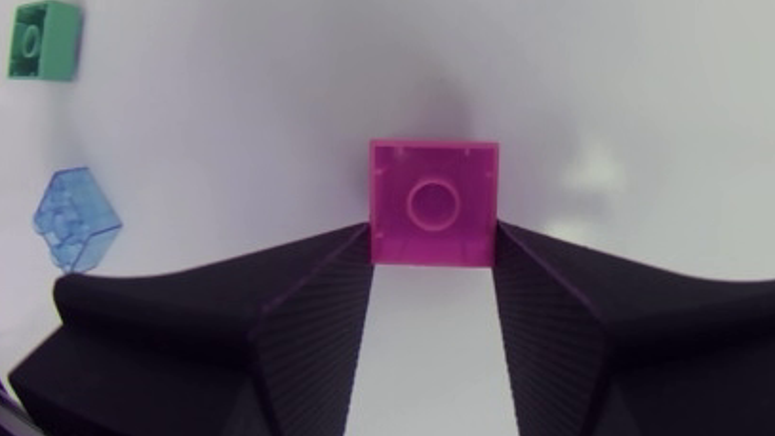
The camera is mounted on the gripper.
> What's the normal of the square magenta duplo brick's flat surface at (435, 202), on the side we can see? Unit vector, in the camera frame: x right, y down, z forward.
[-0.12, 0.16, -0.98]
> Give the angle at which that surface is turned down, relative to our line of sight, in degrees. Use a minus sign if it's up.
7
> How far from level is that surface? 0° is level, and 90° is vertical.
5 deg
